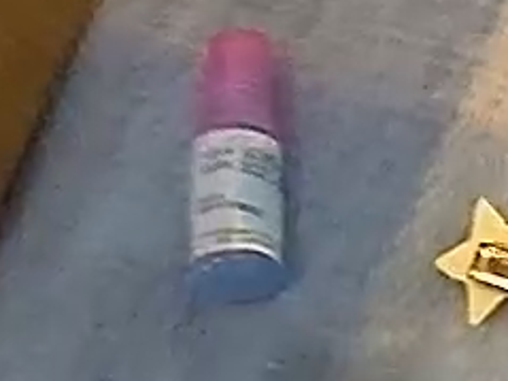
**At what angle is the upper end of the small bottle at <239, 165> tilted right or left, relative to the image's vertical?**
Right by 1 degree.

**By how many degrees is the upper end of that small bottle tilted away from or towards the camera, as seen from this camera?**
Away from the camera by 31 degrees.

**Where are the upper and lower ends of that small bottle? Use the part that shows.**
<243, 28> and <239, 303>

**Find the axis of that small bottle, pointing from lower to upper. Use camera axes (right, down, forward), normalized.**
[0.00, -0.87, 0.50]

